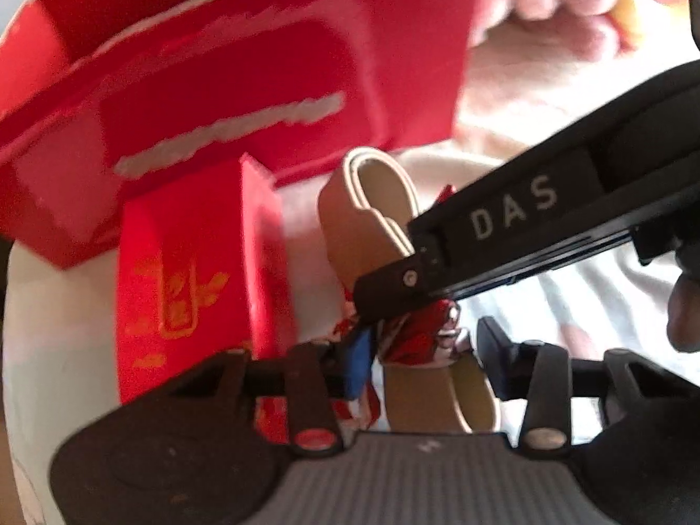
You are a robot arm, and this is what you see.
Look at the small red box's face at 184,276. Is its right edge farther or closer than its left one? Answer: closer
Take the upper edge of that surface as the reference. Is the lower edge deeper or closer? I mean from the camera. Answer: closer
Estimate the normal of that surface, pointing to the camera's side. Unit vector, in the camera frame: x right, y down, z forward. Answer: [-0.17, -0.33, -0.93]
